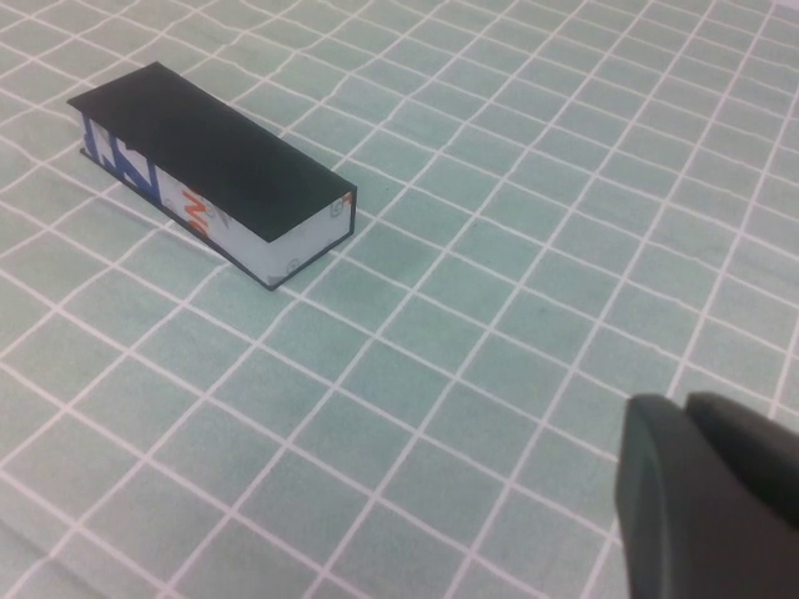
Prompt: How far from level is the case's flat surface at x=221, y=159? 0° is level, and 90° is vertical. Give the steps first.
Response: Normal (right, down, forward): (0.11, -0.66, -0.74)
Up: (0.10, -0.67, -0.74)
Result: 1 degree

